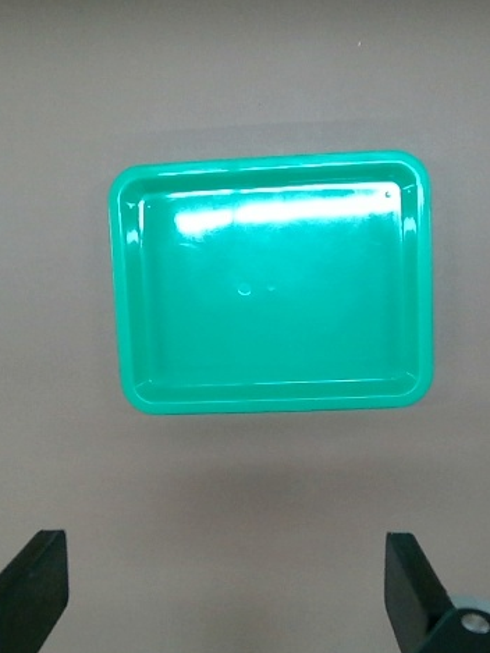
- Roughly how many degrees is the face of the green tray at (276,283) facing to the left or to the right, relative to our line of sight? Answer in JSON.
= {"direction": "left", "degrees": 2}
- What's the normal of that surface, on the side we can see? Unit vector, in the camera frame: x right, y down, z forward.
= (-0.09, 0.08, -0.99)
